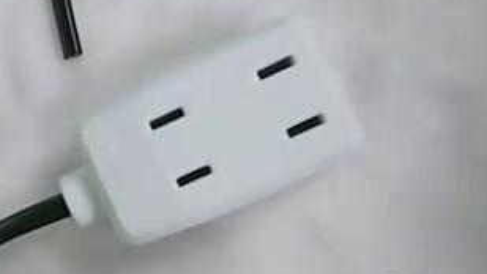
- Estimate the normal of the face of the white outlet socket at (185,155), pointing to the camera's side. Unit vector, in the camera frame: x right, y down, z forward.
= [0.11, -0.07, -0.99]
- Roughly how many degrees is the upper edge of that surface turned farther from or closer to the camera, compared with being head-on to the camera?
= 3 degrees farther
